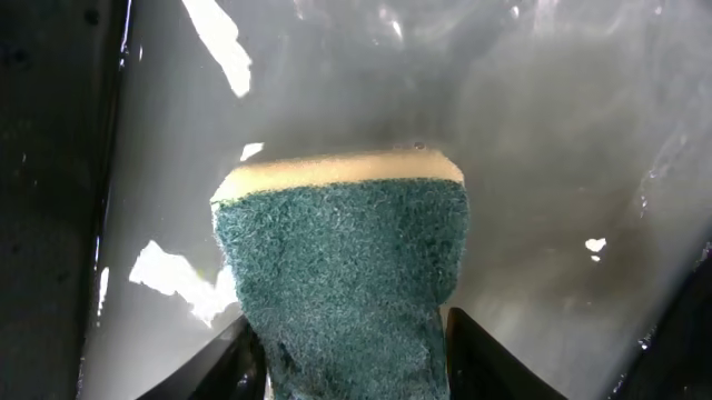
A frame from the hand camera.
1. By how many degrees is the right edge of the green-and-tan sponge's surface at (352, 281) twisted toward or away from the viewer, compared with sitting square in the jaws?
0 degrees.
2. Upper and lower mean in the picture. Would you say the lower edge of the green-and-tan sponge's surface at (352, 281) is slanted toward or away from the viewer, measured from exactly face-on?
Away from the viewer.
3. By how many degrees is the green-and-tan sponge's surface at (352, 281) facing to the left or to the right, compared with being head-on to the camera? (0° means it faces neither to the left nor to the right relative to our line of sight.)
To the left by 1 degree.
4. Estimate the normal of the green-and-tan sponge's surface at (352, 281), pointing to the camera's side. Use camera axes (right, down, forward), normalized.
x=-0.01, y=0.28, z=-0.96
